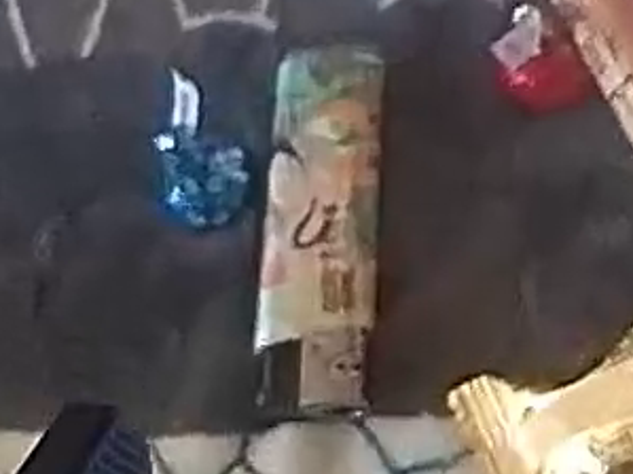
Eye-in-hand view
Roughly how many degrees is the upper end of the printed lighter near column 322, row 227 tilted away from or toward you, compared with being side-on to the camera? Away by 21°
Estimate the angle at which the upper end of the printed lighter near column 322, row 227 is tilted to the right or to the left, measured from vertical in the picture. Right by 3°
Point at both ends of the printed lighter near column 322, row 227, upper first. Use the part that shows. column 334, row 45 and column 314, row 409
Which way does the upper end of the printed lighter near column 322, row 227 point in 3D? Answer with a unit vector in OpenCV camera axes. [0.06, -0.94, 0.35]
